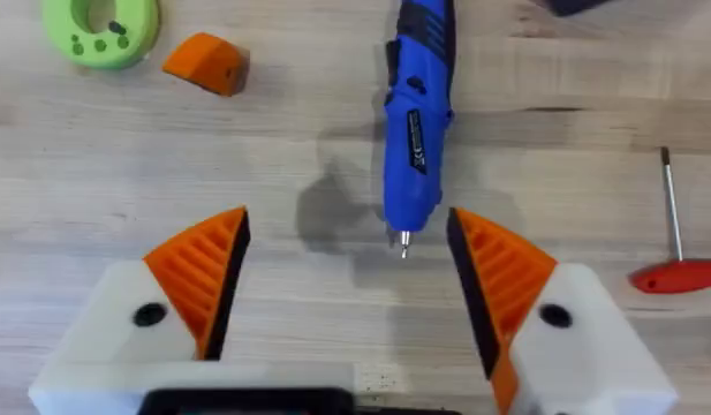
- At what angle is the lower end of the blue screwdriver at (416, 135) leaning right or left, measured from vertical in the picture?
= 6° left
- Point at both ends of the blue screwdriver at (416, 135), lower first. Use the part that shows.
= (403, 257) and (429, 0)
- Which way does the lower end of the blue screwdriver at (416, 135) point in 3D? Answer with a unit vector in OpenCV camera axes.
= x=-0.09, y=0.99, z=0.10
